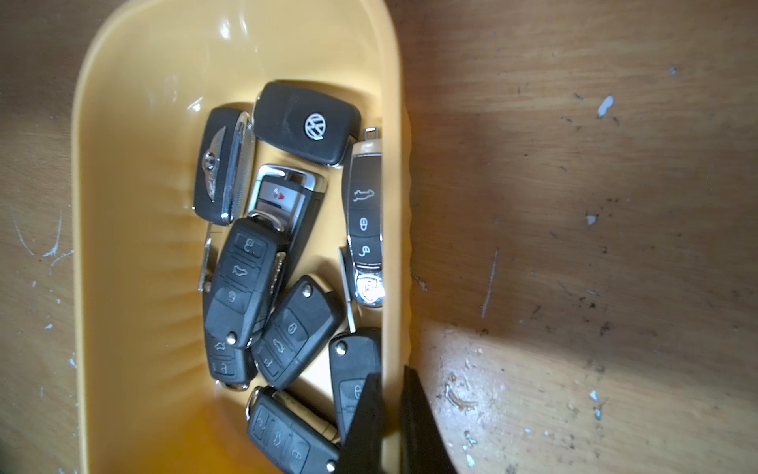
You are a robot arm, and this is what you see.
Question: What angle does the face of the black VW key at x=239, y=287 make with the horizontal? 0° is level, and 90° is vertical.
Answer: 3°.

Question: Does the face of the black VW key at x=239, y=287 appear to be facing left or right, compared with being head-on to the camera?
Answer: Left.

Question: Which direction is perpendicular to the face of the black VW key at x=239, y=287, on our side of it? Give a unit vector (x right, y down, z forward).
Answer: (-0.31, 0.07, -0.95)

